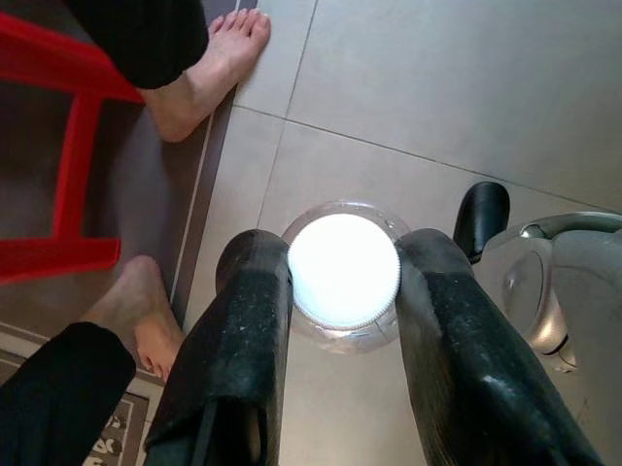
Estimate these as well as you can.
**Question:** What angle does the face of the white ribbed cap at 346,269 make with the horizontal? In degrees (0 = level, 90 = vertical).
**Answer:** 17°

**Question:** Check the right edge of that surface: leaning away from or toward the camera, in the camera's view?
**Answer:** away

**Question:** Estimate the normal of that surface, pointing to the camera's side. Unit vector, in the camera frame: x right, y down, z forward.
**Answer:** (0.10, -0.08, -0.99)

